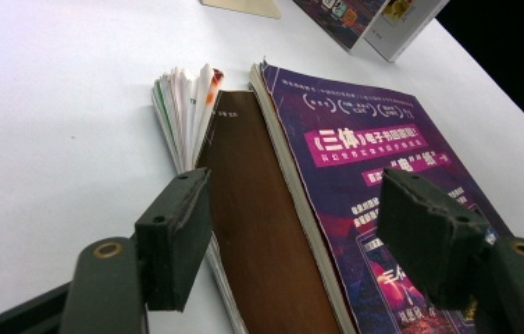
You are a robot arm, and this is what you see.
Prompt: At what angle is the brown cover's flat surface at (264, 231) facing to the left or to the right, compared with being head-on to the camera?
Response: 28 deg right

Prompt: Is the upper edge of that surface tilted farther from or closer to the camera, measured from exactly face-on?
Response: farther

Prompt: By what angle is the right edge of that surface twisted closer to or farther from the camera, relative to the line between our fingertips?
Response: 27 deg farther

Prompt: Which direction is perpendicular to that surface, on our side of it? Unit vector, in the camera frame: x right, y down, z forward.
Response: (0.43, -0.52, -0.74)

